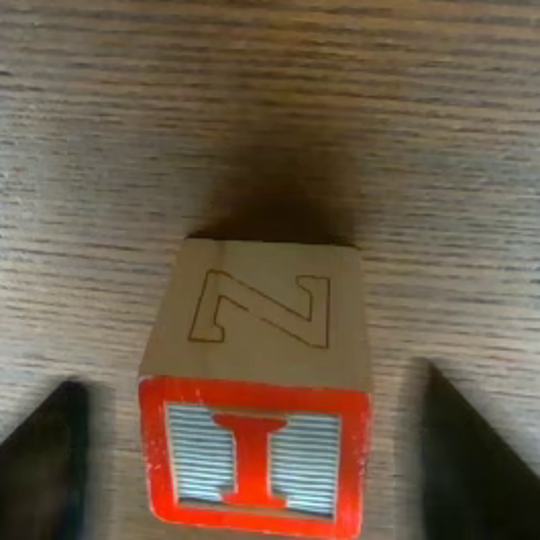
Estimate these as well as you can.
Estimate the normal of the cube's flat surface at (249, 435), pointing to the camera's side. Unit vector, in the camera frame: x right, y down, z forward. x=-0.07, y=0.57, z=-0.82
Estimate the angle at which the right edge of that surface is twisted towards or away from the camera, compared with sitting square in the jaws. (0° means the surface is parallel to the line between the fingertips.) Towards the camera by 7°.
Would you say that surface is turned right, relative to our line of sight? No.
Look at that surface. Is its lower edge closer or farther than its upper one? Farther.
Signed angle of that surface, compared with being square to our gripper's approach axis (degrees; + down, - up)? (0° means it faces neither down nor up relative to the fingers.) 1
